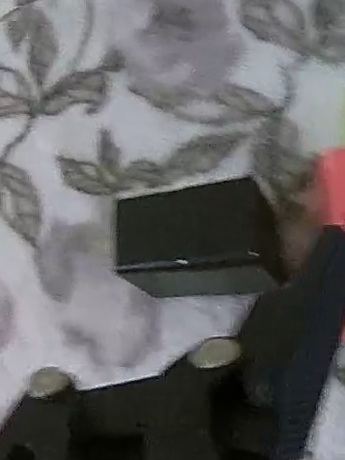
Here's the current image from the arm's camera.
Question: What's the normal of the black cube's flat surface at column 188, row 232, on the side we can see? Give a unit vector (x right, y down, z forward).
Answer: [-0.39, -0.27, -0.88]

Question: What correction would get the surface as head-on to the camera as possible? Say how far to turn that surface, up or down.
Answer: turn it 17° down

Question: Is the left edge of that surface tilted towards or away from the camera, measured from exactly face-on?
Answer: away from the camera

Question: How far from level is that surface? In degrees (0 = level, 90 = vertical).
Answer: 6°

